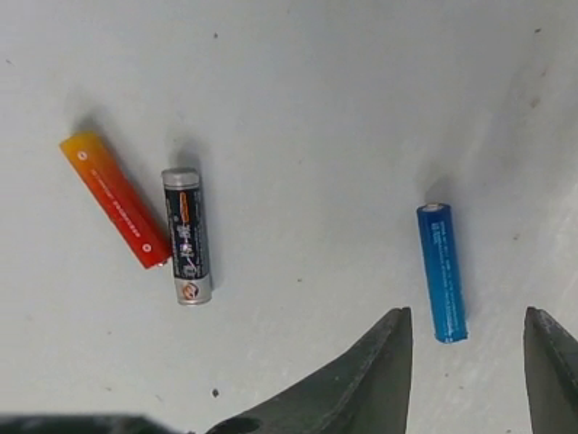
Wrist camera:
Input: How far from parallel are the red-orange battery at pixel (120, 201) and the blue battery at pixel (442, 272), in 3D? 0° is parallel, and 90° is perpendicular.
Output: 20°
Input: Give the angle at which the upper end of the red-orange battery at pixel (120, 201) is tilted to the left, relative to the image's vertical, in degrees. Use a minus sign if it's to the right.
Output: 36
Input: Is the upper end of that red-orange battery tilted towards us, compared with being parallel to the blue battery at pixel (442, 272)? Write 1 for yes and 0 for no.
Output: 0
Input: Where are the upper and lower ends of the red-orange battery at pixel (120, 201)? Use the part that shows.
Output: (73, 135) and (164, 262)
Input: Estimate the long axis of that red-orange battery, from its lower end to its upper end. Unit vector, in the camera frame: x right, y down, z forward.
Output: (-0.51, -0.85, -0.09)
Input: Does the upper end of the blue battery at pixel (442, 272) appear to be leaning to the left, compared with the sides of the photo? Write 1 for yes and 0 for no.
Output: 1
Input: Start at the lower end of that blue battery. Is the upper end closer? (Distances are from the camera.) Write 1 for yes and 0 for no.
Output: 1
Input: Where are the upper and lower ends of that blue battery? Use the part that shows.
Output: (431, 203) and (452, 342)
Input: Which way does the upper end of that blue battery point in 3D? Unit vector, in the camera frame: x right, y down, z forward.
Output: (-0.21, -0.95, -0.23)
